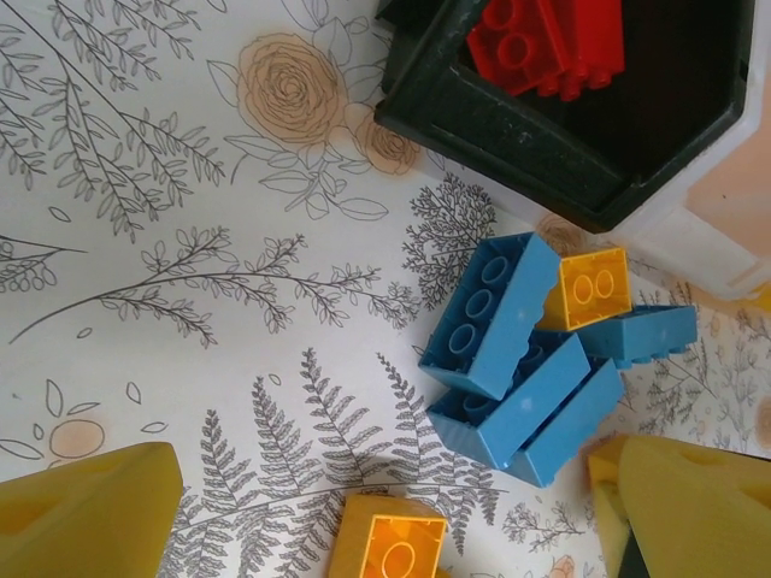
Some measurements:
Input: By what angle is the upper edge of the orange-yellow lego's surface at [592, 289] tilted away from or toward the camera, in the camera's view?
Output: away by 2°
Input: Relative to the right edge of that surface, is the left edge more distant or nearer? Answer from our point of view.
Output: nearer
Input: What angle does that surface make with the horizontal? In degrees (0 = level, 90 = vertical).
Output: 1°
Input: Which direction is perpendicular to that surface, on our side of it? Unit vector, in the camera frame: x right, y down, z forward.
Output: x=0.48, y=-0.03, z=-0.88
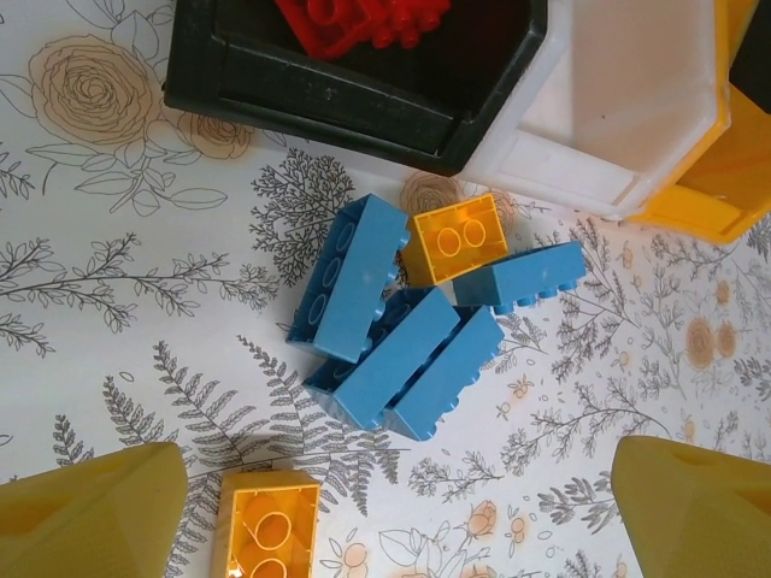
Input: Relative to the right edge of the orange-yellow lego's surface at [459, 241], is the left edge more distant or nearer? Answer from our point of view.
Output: nearer
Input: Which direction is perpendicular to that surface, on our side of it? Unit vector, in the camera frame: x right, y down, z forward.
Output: x=0.45, y=-0.13, z=-0.88
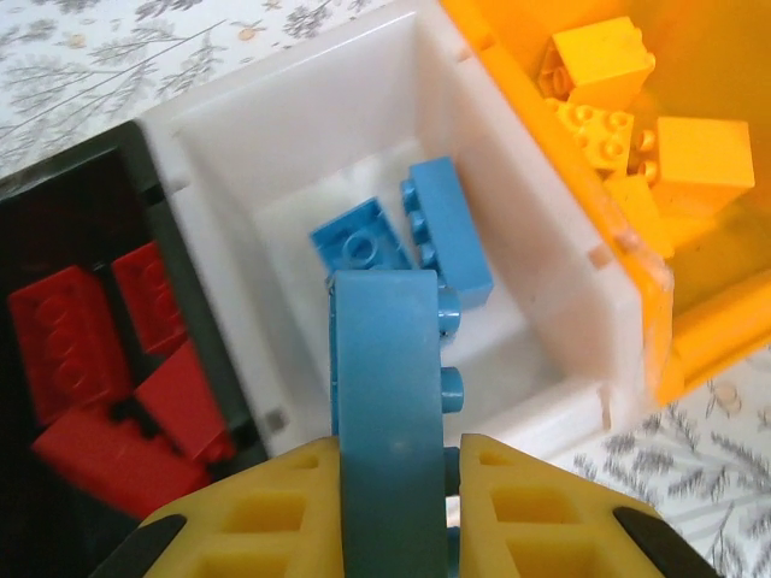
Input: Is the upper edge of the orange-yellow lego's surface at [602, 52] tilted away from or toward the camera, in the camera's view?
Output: away
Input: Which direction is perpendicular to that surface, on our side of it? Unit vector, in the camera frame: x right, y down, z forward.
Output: x=-0.06, y=-0.25, z=-0.97
